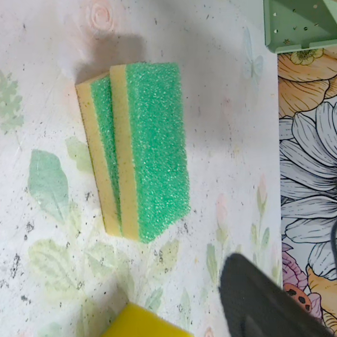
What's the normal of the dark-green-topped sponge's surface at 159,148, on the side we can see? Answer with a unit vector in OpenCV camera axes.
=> (0.87, 0.07, -0.48)
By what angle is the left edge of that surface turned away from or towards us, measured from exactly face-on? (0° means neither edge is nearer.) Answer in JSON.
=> {"direction": "towards", "degrees": 60}
